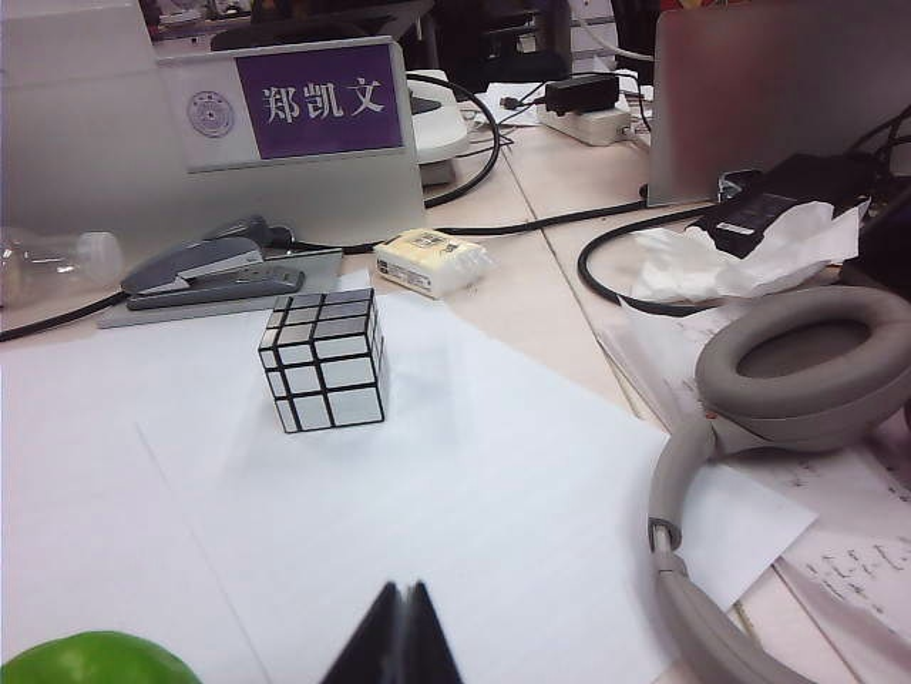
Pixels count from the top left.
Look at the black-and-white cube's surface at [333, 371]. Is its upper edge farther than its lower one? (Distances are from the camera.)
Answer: No
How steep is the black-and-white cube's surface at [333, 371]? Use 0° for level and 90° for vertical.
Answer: 89°
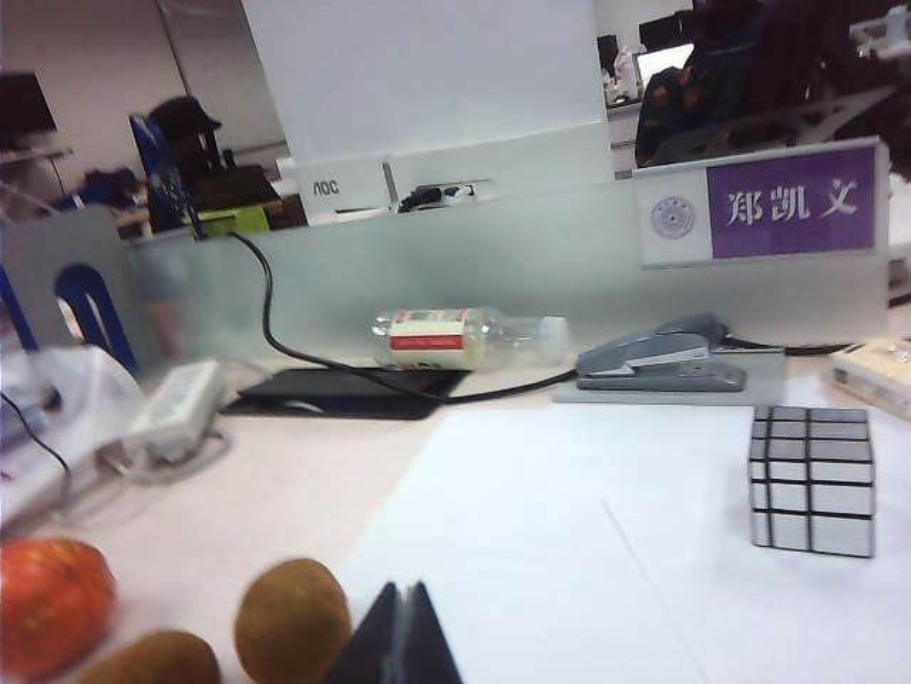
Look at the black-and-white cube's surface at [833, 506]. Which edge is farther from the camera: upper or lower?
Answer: The lower edge
